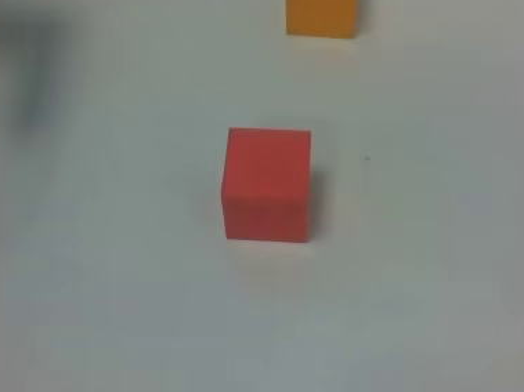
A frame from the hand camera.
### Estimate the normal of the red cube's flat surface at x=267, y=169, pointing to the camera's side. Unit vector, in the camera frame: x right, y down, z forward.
(-0.02, -0.53, -0.85)

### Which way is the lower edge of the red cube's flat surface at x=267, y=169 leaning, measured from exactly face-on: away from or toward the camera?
Toward the camera.

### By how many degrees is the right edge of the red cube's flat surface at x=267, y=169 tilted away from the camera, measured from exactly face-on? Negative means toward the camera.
-1

